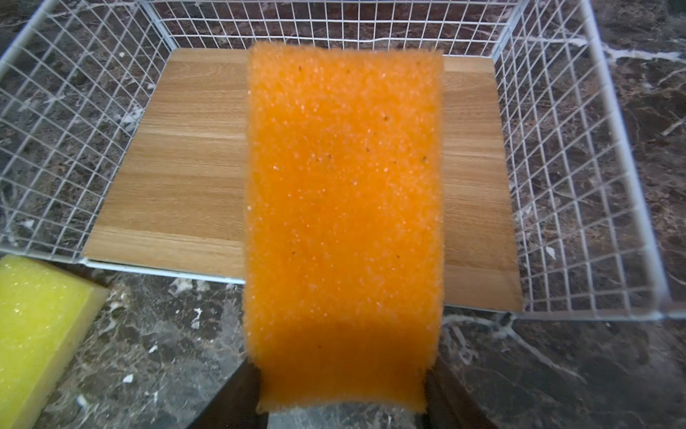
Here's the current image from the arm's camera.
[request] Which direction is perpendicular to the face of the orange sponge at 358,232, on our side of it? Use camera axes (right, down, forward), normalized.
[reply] [-0.02, -0.08, -1.00]
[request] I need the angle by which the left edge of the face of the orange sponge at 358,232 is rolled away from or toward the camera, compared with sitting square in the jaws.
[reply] 2 deg away.
